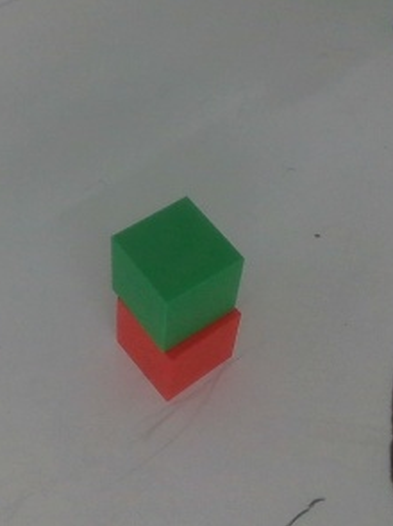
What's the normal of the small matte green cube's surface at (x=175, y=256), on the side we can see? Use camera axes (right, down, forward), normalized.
(0.04, -0.52, -0.85)
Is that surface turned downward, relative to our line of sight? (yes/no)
No
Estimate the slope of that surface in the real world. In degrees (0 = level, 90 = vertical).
3°
